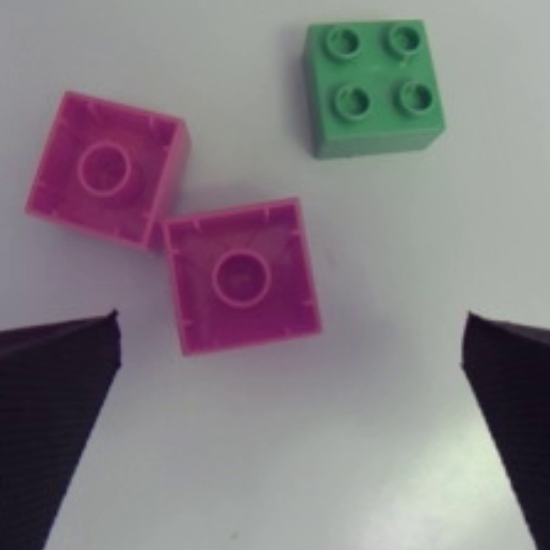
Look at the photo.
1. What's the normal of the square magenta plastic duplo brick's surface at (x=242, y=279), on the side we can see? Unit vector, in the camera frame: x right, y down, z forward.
x=0.06, y=-0.04, z=-1.00
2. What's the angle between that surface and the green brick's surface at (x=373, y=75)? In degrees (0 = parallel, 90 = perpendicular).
3°
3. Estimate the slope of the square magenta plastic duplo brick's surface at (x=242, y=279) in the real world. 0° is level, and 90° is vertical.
1°
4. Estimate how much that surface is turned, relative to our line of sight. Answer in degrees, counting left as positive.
0
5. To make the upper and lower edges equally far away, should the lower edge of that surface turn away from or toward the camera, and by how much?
Turn it 2° away from the camera
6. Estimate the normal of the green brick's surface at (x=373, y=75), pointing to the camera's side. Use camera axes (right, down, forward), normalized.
x=0.02, y=-0.07, z=-1.00
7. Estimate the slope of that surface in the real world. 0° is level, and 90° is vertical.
2°
